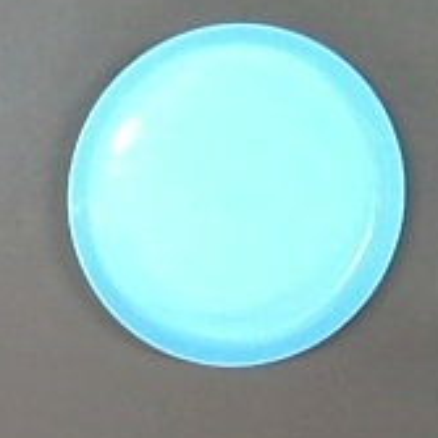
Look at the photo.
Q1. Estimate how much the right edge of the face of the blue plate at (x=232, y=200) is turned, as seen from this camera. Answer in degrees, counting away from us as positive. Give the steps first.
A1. Normal (right, down, forward): [0.01, 0.05, -1.00]
Result: 1

